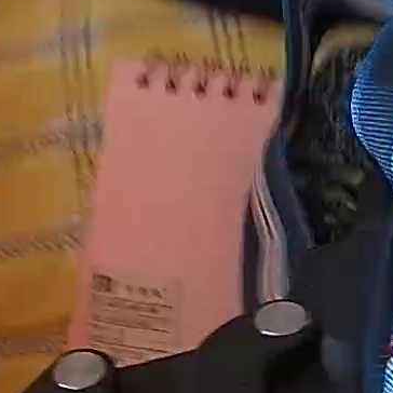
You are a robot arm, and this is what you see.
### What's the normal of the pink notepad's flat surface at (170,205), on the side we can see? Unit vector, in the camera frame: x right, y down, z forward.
x=-0.17, y=-0.21, z=-0.96

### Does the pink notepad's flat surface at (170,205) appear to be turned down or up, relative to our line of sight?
Up

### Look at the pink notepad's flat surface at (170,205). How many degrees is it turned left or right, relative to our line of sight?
Left by 12 degrees

